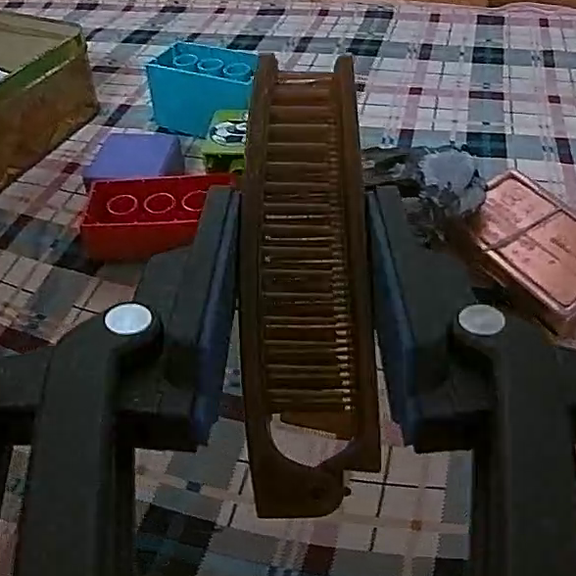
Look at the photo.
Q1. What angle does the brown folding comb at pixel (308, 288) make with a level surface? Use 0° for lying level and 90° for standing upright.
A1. 22°

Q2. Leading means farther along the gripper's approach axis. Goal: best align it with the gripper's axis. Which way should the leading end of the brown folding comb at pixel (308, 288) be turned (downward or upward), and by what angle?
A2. Turn it 32° down

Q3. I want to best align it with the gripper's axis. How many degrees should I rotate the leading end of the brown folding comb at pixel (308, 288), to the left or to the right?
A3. Turn it 4° right

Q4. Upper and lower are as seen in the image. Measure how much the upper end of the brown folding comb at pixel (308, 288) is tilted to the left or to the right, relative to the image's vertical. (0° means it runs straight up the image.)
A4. 4° left

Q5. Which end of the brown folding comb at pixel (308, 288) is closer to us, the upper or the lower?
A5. Lower

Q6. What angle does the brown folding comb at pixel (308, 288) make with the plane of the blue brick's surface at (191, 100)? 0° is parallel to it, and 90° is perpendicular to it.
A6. 55°

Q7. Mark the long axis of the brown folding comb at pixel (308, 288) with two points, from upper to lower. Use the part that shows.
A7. (290, 55) and (326, 518)

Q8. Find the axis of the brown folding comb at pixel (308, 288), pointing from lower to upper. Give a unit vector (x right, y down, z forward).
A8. (-0.05, -0.94, 0.35)

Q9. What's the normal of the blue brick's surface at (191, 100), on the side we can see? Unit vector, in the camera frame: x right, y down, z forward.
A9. (-0.41, 0.66, -0.62)

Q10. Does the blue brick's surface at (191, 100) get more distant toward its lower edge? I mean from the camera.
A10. Yes

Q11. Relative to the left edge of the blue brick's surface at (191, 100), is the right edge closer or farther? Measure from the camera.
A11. Closer

